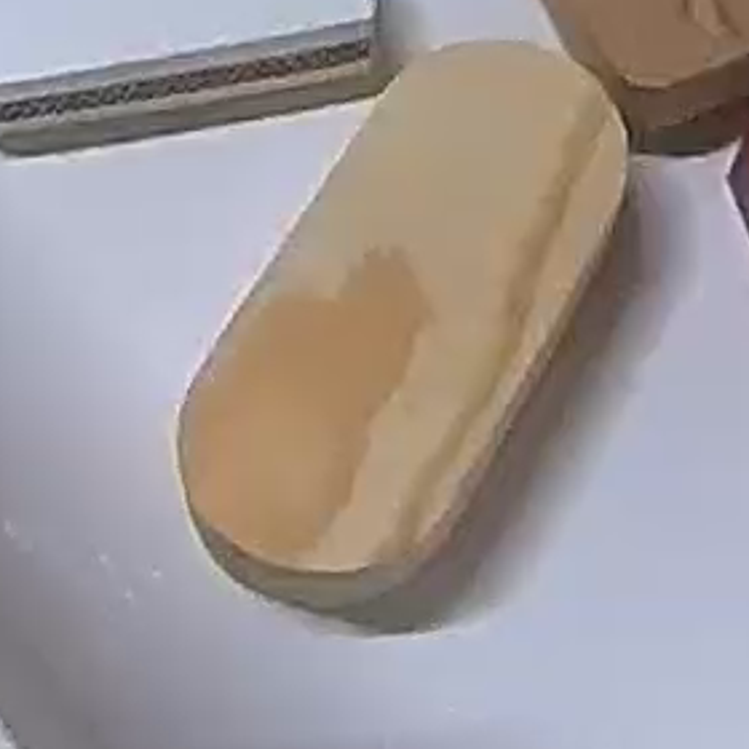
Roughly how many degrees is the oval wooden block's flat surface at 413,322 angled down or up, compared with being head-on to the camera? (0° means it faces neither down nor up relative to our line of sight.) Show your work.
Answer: Normal (right, down, forward): (0.05, -0.32, -0.94)
Result: 21° up
